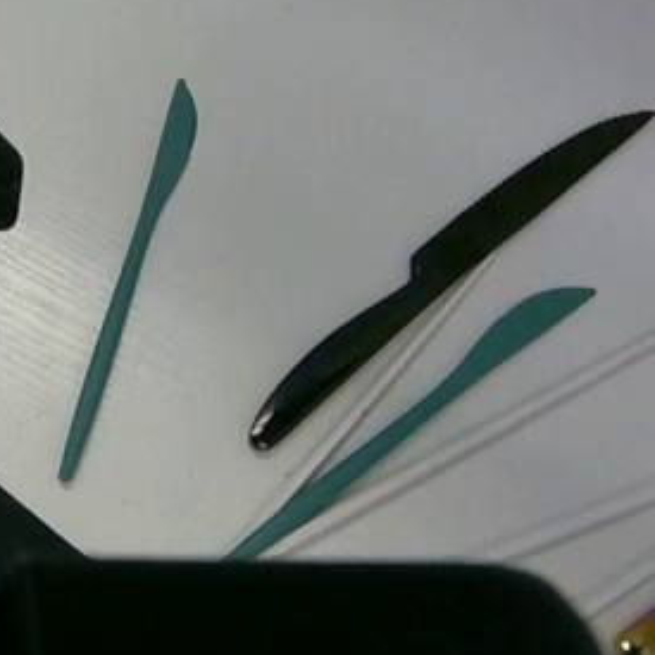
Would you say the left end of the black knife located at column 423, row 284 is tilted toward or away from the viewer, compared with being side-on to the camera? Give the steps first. Ends: left column 247, row 439; right column 633, row 99
Axis, right to left (right, down, forward): [-0.67, 0.64, -0.38]
Result: Toward the viewer.
